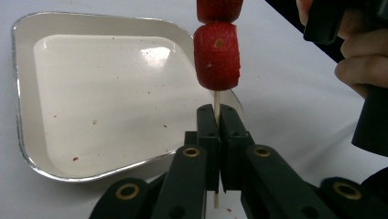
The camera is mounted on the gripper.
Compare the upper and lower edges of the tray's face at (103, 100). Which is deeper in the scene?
The upper edge.
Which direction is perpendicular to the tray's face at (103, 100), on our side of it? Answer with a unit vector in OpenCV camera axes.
x=0.34, y=-0.60, z=-0.73
